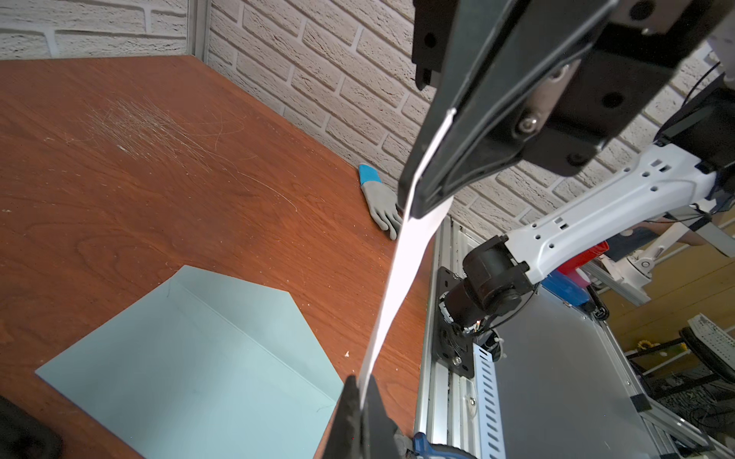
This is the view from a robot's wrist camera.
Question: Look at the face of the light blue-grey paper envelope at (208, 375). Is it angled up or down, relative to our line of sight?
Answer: Up

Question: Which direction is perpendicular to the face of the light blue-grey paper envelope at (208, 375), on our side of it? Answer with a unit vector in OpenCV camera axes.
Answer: [0.47, -0.67, -0.58]

